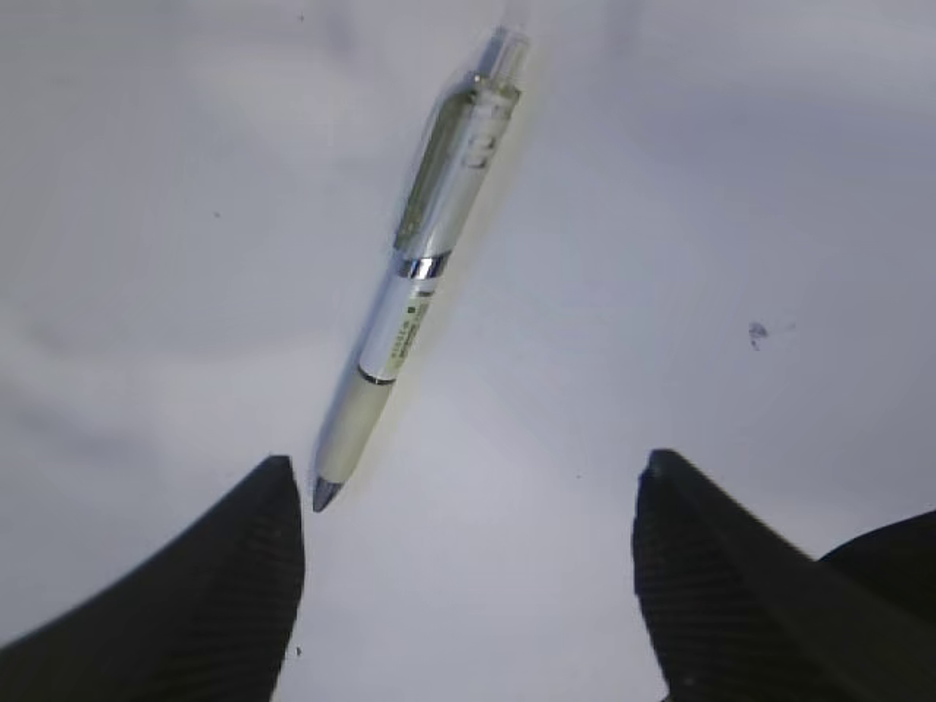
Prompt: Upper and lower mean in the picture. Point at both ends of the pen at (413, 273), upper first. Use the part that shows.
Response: (507, 27) and (319, 512)

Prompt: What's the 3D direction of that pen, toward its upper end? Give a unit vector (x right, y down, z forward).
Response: (0.37, -0.82, -0.45)

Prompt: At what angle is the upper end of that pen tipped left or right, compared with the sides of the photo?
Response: Right by 21°.

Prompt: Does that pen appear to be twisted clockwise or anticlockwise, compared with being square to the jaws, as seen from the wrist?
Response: Clockwise.

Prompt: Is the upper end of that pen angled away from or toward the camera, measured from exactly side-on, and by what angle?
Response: Toward by 26°.

